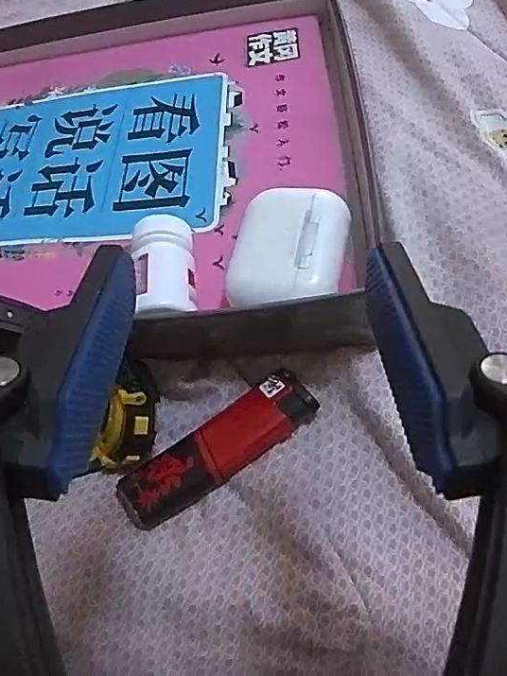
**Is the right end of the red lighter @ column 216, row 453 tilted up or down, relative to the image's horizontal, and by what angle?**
up by 35°

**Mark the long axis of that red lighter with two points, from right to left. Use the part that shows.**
column 304, row 386 and column 125, row 513

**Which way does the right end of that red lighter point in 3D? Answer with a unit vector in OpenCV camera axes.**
(0.78, -0.61, 0.12)

